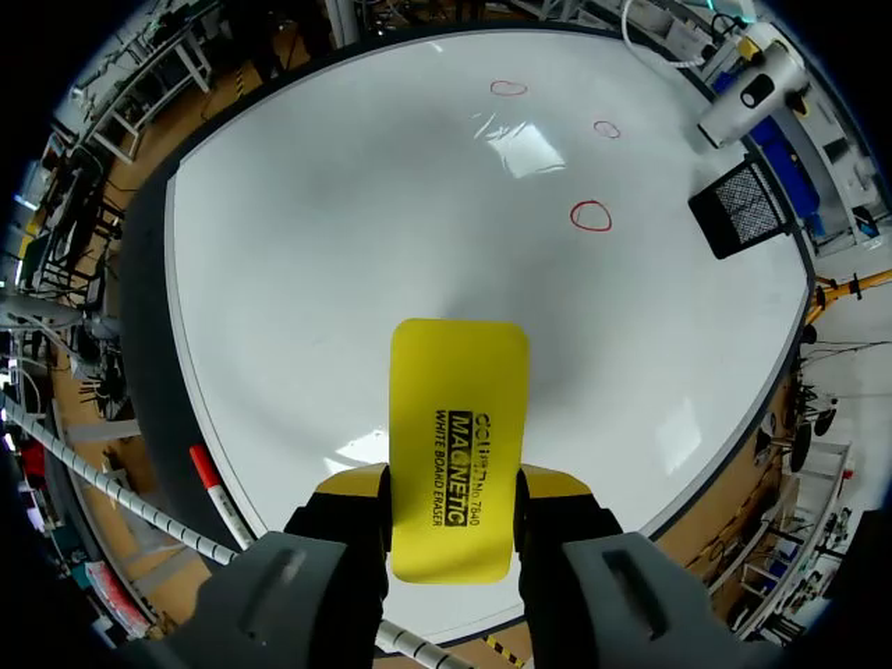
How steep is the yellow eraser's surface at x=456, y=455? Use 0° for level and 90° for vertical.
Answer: 2 degrees.
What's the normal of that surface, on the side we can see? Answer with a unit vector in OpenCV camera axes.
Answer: [-0.01, -0.12, -0.99]
